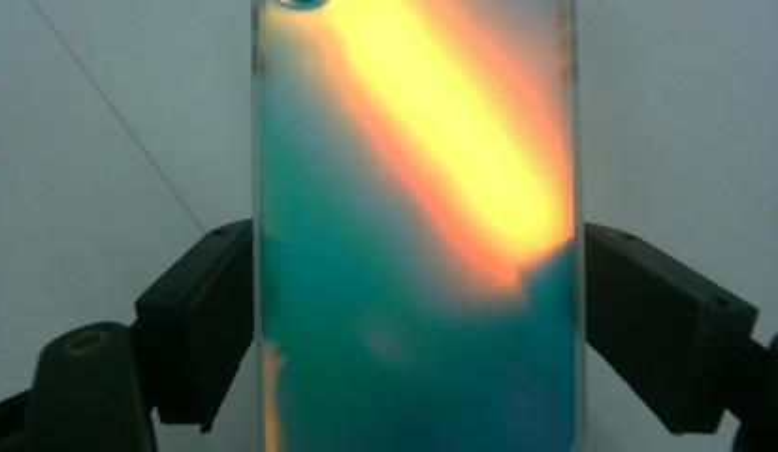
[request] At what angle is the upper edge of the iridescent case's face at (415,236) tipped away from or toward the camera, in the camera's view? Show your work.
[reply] Normal (right, down, forward): [0.07, -0.06, -1.00]
Result: away by 2 degrees
